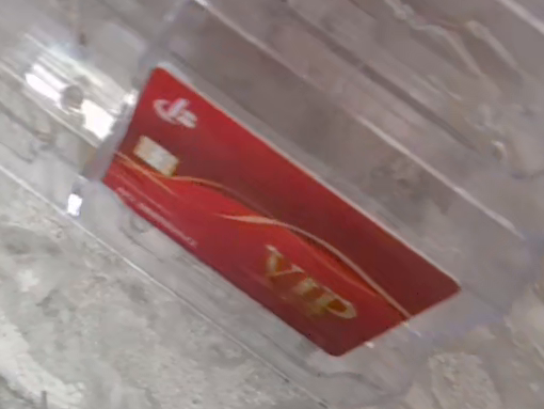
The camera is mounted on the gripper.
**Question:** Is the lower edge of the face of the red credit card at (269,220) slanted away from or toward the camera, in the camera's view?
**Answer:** Away from the camera

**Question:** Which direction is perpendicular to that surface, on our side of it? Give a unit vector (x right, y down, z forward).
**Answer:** [-0.40, 0.68, -0.61]

